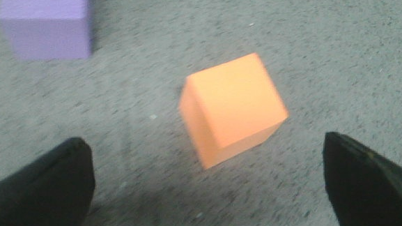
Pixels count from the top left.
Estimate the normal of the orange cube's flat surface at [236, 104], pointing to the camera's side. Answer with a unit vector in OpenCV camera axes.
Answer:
[0.17, -0.37, -0.92]
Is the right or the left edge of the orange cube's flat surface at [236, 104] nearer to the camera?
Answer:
Left
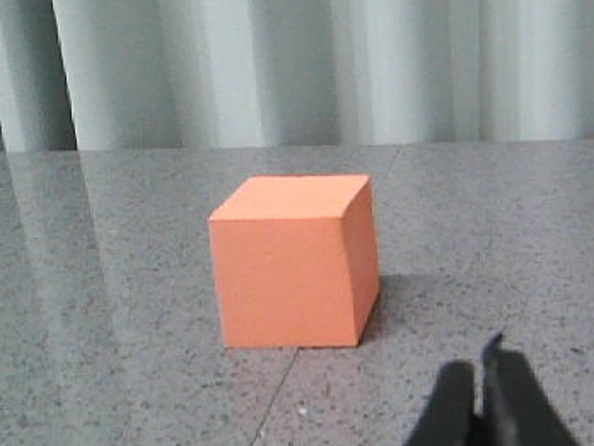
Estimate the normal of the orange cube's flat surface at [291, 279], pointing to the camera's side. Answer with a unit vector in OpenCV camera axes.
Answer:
[-0.22, 0.33, -0.92]
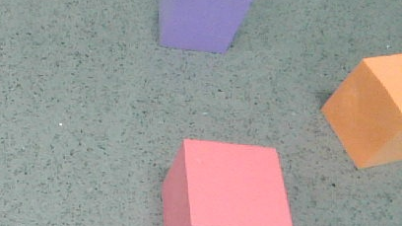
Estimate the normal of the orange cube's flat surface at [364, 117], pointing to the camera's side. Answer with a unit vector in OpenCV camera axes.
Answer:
[-0.88, 0.13, -0.45]
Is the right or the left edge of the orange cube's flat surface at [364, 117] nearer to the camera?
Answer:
Right
